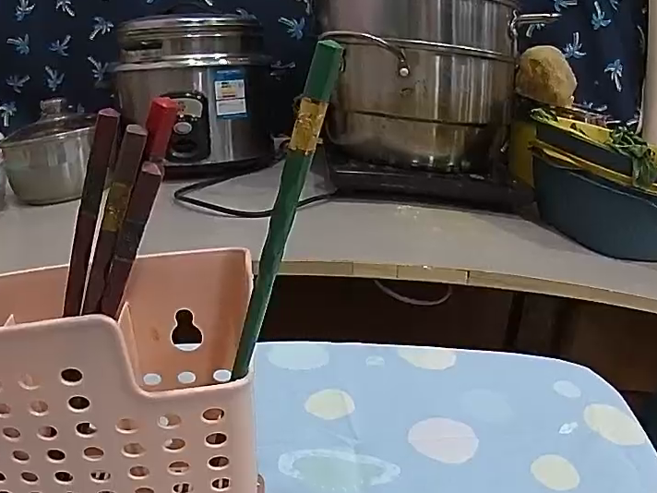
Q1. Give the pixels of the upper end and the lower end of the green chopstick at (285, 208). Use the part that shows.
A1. (331, 40) and (237, 381)

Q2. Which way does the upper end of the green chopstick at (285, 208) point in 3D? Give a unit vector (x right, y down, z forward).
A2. (0.29, -0.86, -0.42)

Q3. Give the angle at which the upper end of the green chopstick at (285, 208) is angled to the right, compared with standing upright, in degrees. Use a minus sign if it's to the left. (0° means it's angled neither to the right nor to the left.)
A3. 16

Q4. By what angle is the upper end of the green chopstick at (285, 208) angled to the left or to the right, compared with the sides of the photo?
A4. To the right by 15 degrees

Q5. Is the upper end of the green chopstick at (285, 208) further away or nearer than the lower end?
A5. Nearer

